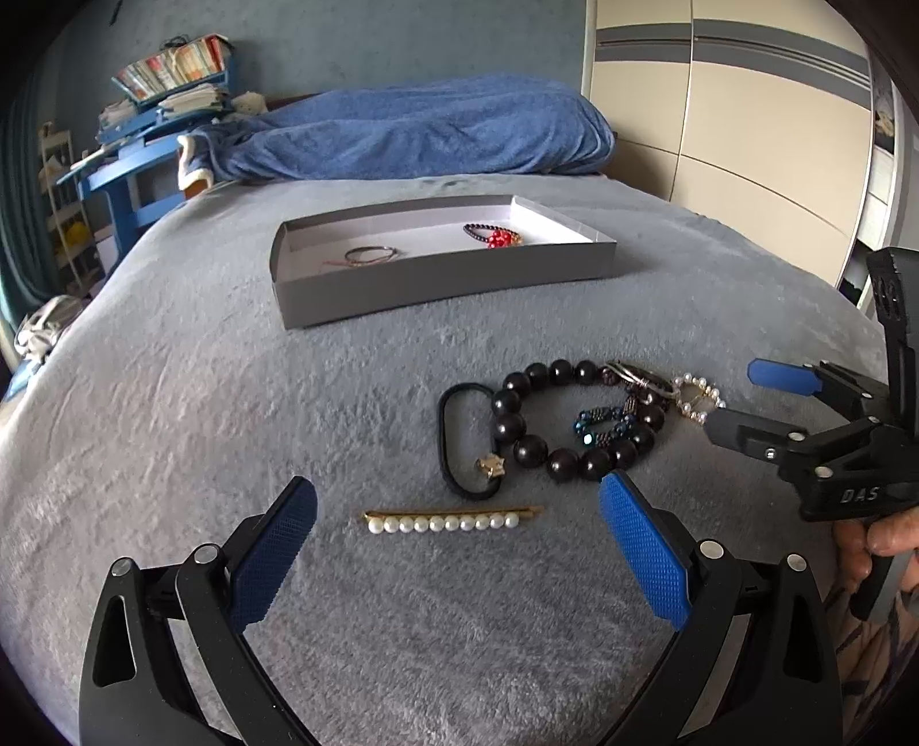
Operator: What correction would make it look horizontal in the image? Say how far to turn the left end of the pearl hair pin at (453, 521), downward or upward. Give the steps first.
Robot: Ends: left (363, 522); right (543, 513)
Result: Turn it up by 3 deg.
